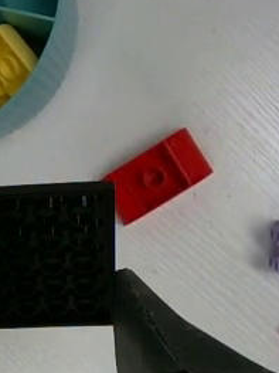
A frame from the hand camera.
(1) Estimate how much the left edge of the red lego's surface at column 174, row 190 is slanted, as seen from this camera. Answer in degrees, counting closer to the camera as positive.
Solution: 3
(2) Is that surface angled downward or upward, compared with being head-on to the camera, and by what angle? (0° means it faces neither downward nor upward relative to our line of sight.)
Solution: 3° down
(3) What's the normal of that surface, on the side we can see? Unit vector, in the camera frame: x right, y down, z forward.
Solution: x=-0.01, y=0.04, z=-1.00
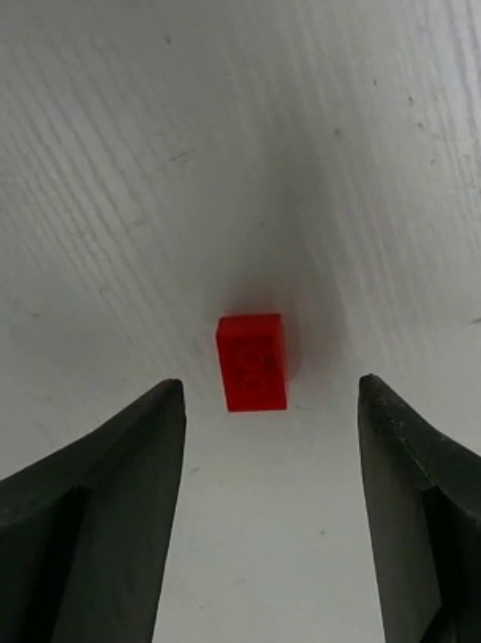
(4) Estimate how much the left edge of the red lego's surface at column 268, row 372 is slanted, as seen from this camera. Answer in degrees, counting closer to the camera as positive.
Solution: -6
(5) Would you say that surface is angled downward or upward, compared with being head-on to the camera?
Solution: down
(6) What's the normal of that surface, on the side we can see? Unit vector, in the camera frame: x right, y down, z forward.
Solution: x=-0.13, y=0.39, z=-0.91
